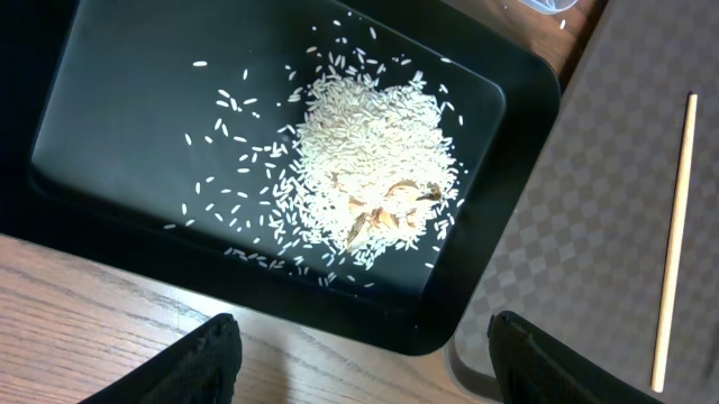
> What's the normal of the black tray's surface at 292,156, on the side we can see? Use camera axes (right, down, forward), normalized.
x=0.16, y=0.19, z=-0.97
